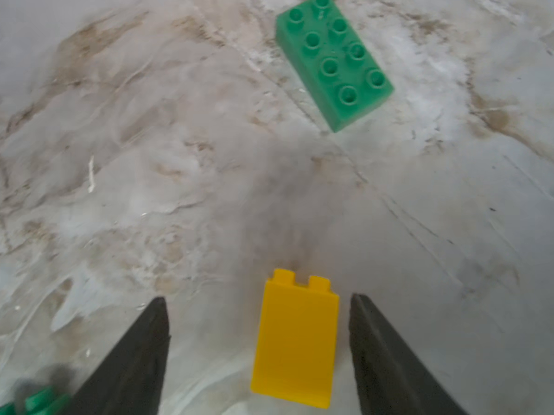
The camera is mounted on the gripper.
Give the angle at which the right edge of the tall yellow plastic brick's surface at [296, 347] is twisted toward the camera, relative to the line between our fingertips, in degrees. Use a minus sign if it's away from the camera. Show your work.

Normal (right, down, forward): [0.02, -0.08, -1.00]
Line between the fingertips: [1.00, 0.00, 0.04]
Result: 2

